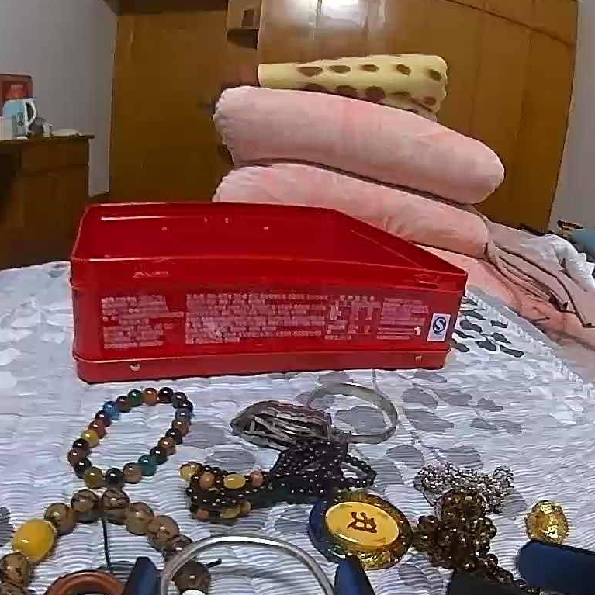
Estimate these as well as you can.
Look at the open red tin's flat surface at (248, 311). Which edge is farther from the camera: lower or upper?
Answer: the lower edge
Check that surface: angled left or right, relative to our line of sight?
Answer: right
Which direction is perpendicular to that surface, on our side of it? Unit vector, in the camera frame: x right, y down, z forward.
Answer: x=0.35, y=0.32, z=-0.88
